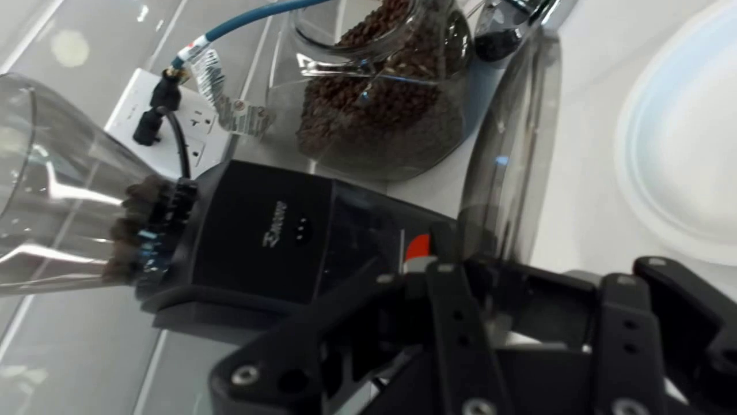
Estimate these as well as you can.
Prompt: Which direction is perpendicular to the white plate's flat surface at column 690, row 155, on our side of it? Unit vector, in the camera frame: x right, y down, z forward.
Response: x=-0.85, y=-0.33, z=-0.40

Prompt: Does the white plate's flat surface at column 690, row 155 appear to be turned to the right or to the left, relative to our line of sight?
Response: To the left.

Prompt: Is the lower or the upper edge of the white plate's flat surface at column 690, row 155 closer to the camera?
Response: The lower edge.

